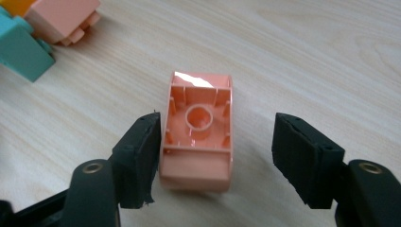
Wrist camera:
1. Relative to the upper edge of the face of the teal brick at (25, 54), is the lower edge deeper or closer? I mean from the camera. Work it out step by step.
Normal (right, down, forward): (0.86, 0.47, -0.18)
Result: deeper
